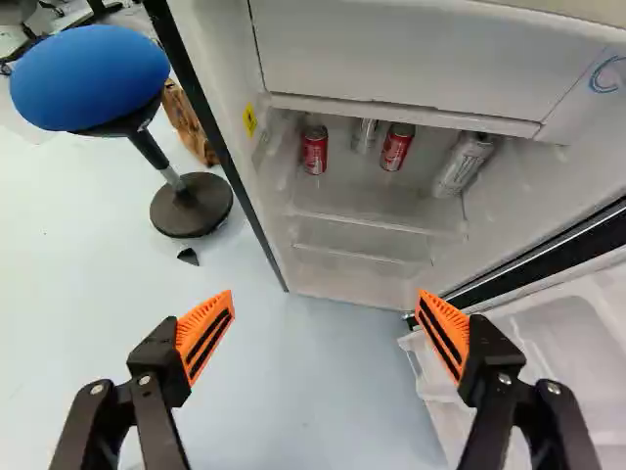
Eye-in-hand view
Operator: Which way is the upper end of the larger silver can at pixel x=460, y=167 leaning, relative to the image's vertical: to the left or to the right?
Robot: Right
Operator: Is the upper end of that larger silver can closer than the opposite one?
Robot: Yes
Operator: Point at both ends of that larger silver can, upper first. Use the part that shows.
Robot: x=486, y=133 and x=437, y=198
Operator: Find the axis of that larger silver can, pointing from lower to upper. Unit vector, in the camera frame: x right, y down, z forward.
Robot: [0.01, -0.49, -0.87]
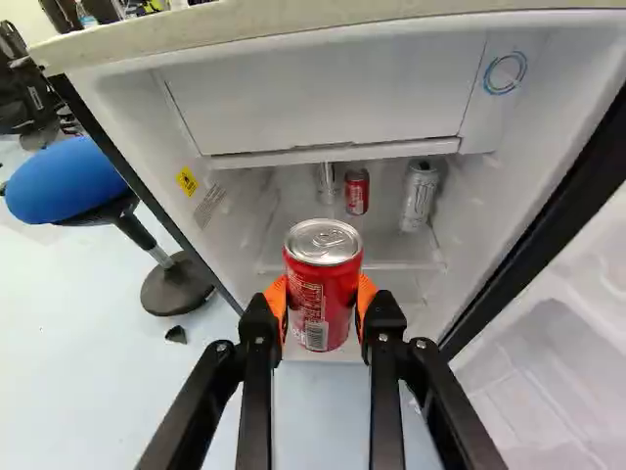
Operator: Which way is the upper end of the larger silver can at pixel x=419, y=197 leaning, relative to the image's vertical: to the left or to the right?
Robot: Right
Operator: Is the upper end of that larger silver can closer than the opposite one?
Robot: Yes
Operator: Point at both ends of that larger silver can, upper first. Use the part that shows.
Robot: x=427, y=159 and x=412, y=232
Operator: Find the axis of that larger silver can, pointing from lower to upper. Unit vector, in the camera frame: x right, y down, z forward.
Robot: [-0.14, -0.74, -0.66]
